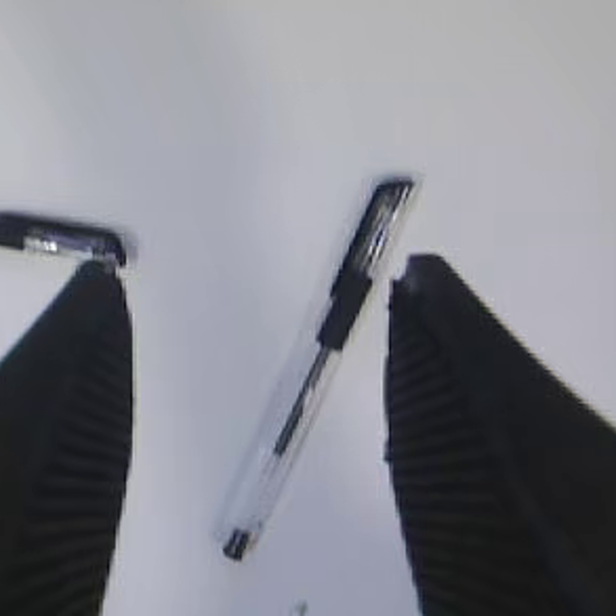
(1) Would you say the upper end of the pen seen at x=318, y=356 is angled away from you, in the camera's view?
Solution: nope
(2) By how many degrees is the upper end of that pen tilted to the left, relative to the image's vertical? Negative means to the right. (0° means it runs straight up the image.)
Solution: -25
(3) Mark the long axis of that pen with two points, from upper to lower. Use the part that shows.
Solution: x=402, y=175 and x=225, y=555
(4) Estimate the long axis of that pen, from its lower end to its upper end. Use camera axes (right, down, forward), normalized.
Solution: (0.43, -0.88, -0.21)
